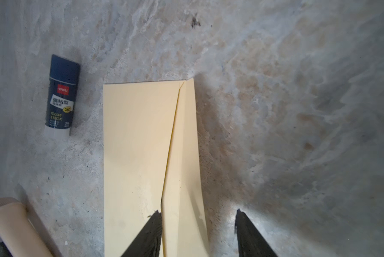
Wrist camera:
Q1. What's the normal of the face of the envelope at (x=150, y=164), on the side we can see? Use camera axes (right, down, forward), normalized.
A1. [-0.47, 0.01, -0.88]

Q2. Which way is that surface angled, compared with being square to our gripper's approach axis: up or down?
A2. Up.

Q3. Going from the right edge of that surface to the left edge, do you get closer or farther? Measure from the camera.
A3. Farther.

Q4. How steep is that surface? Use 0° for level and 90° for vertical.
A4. 1 degree.

